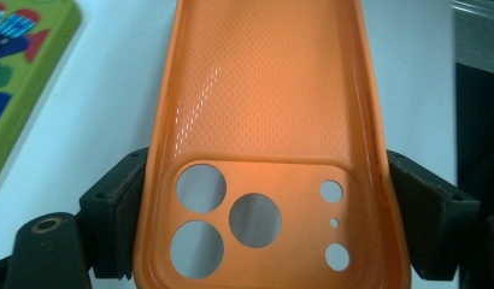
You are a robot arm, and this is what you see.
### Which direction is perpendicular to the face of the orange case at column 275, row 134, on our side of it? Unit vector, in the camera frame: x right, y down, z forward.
[0.03, -0.36, -0.93]

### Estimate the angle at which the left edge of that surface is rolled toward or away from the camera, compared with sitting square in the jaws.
0 deg.

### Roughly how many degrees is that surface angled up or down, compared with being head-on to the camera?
Up by 24 deg.

